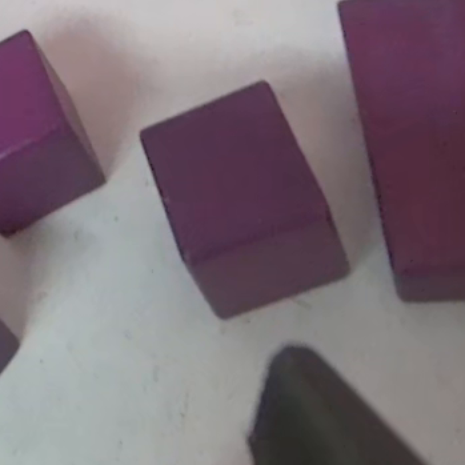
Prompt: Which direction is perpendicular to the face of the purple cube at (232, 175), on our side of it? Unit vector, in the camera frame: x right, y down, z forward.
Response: x=-0.19, y=-0.35, z=-0.92

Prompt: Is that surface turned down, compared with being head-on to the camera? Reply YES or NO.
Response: NO

